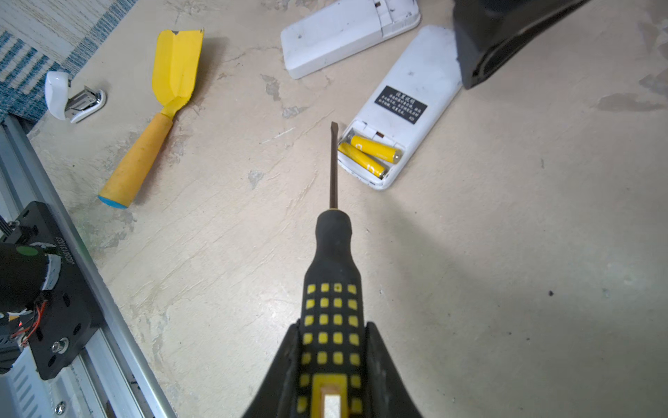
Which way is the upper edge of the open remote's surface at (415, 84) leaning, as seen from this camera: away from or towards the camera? away
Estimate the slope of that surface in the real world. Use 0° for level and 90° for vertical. 5 degrees
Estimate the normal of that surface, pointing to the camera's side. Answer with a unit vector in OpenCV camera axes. (-0.18, -0.28, -0.94)
